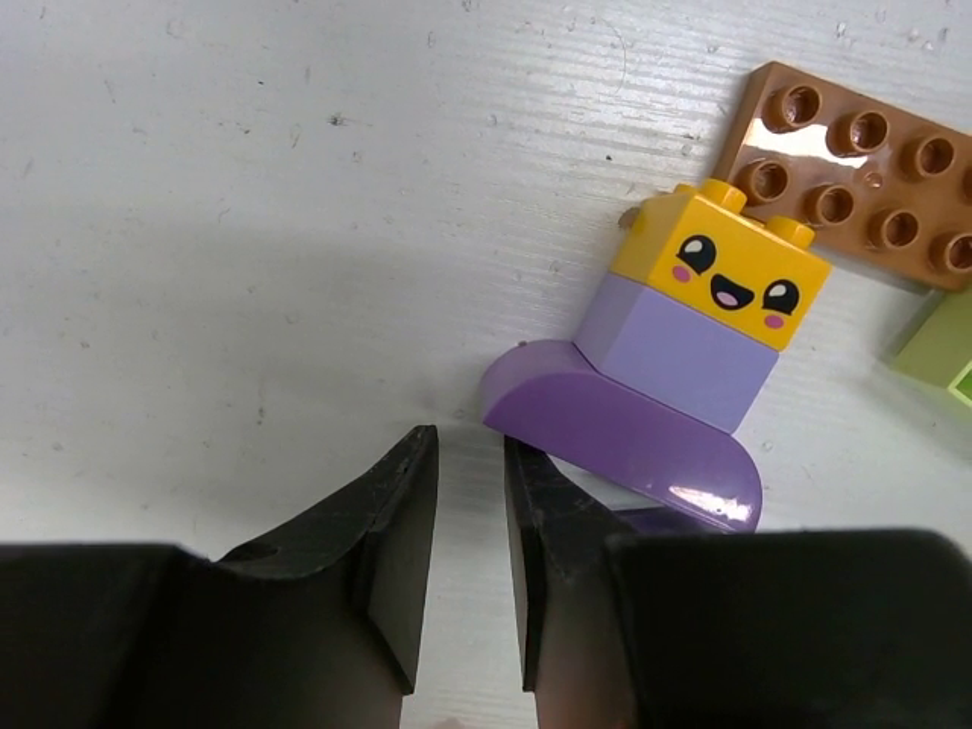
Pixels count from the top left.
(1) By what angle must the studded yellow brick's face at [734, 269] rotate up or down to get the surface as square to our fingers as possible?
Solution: Turn it down by 37 deg
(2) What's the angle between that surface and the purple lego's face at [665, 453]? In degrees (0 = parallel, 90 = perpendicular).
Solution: 1 deg
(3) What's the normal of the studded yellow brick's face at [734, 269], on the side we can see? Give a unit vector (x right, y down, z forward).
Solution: (0.01, 0.23, -0.97)
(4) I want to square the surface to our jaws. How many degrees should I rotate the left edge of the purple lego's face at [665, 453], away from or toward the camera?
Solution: 0 deg
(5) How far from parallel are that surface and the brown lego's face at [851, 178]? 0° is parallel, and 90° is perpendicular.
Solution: 1 deg
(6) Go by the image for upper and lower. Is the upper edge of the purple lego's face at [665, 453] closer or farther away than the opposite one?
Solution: Closer
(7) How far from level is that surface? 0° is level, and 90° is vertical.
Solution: 2 deg
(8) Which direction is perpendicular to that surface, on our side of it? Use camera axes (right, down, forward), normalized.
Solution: (-0.01, 0.24, -0.97)
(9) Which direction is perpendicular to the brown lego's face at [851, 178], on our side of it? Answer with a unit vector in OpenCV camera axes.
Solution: (0.01, 0.23, -0.97)
